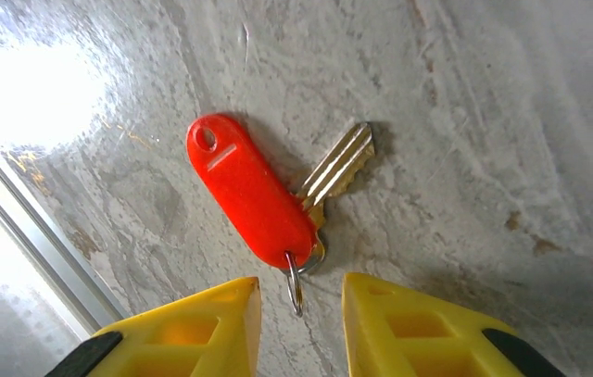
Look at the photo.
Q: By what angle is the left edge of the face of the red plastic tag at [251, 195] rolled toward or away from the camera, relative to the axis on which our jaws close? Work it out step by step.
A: Normal (right, down, forward): x=-0.41, y=0.38, z=-0.83
Line between the fingertips: x=1.00, y=-0.02, z=-0.01
Result: 24° away
